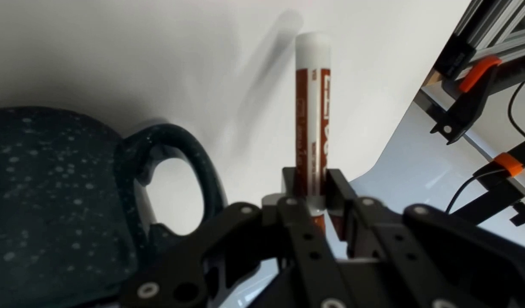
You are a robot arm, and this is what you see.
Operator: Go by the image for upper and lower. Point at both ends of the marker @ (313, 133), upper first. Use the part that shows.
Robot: (313, 32) and (312, 231)
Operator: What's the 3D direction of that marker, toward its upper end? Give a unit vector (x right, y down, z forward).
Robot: x=-0.03, y=-0.98, z=-0.17
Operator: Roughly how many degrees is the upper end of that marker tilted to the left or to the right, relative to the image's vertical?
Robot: 0 deg
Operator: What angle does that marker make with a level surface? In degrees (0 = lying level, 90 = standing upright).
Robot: 41 deg
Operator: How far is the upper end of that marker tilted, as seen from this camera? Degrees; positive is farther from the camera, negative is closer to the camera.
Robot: -7
